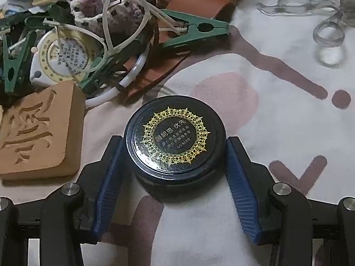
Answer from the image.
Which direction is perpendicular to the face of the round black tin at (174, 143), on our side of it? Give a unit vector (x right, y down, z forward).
[-0.08, -0.45, -0.89]

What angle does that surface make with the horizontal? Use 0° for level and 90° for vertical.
8°.

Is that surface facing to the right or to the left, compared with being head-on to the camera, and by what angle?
Left by 5°.

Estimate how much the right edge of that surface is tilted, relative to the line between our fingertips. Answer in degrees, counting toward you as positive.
5

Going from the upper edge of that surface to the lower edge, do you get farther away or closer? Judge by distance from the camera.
Closer.

